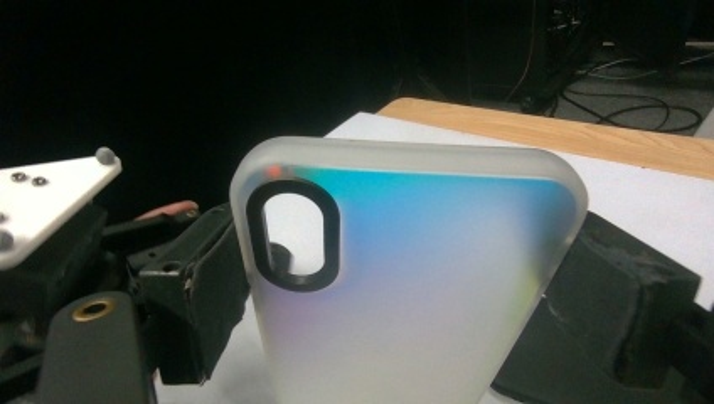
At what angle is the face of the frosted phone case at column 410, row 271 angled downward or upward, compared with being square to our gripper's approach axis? down by 15 degrees
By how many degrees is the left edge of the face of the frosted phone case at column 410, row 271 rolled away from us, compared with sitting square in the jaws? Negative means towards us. 1
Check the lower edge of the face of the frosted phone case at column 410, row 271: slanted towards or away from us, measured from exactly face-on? away
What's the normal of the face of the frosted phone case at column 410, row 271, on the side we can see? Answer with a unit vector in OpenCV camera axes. (-0.01, 0.55, -0.84)
